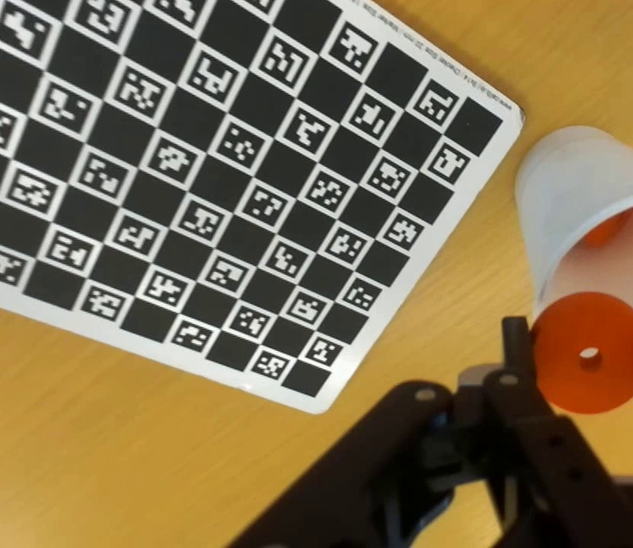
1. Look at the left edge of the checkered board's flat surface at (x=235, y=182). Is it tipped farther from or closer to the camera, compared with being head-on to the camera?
Farther from the camera
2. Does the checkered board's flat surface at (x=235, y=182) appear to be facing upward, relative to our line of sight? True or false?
False
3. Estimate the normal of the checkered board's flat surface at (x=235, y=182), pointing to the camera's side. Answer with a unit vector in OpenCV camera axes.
[-0.07, 0.48, -0.88]
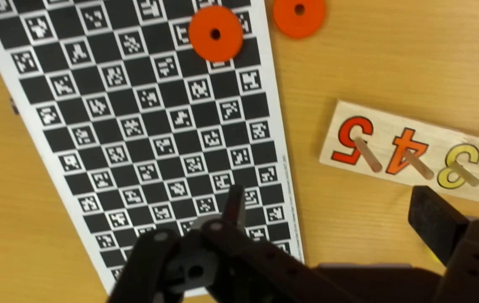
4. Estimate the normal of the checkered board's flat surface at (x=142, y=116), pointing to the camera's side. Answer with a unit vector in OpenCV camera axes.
[-0.06, 0.36, -0.93]
